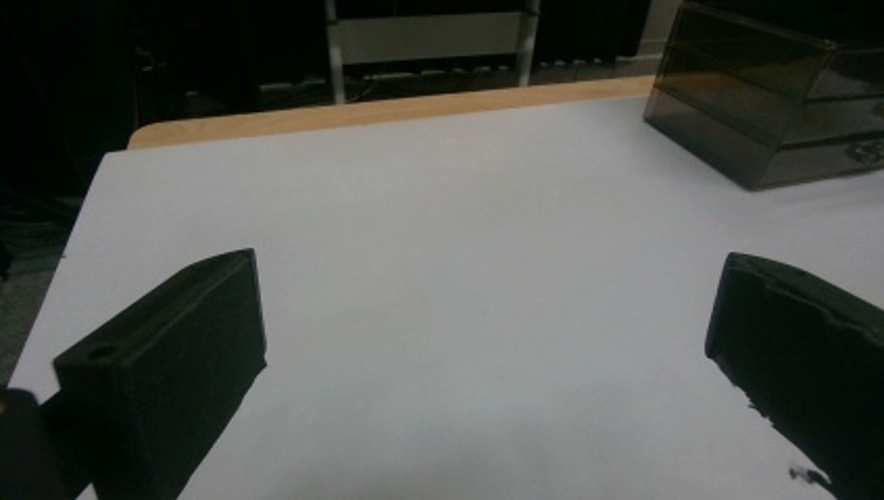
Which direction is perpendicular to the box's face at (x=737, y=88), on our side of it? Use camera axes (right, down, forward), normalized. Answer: x=-0.94, y=0.19, z=-0.29
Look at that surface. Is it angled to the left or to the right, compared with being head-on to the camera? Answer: left
